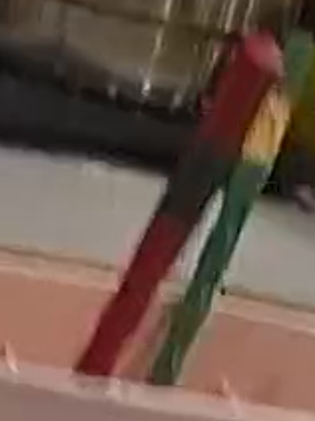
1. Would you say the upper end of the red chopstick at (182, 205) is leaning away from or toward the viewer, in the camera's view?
Toward the viewer.
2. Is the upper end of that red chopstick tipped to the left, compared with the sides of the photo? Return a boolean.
False
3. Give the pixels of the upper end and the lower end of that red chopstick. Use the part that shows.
(272, 35) and (87, 377)
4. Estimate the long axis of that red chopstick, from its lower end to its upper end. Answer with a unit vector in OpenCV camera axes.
x=0.40, y=-0.74, z=-0.55
